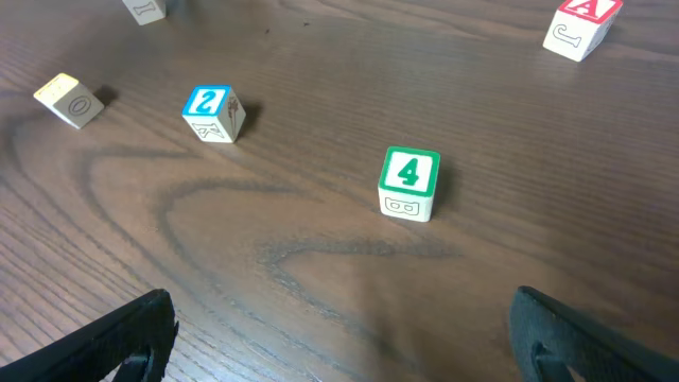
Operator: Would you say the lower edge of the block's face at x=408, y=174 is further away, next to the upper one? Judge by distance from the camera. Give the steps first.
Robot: Normal (right, down, forward): (-0.18, -0.47, -0.86)
Result: No
